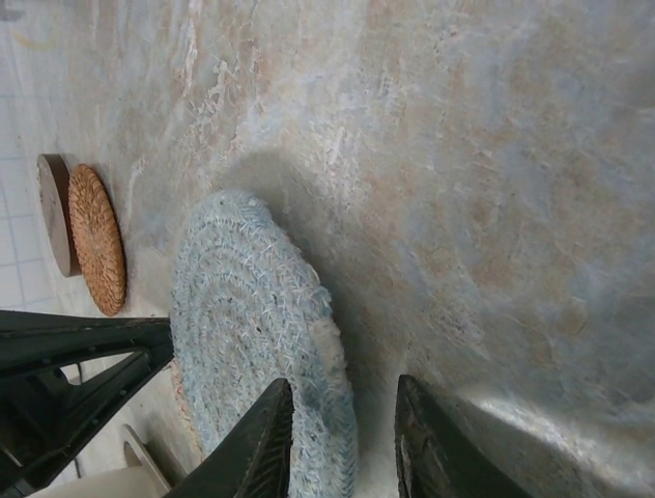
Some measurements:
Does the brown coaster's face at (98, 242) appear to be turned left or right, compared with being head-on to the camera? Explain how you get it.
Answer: Normal (right, down, forward): [-0.73, 0.18, -0.66]
Result: Left.
